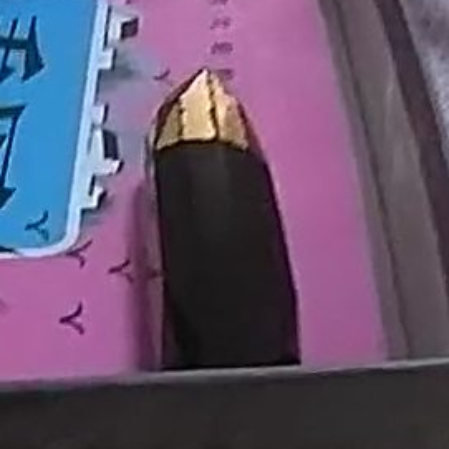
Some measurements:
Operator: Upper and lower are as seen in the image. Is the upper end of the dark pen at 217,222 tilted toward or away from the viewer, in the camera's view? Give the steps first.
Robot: Ends: upper 188,73; lower 244,372
Axis, lower to upper (right, down, forward): (-0.12, -0.67, 0.74)
Result: Away from the viewer.
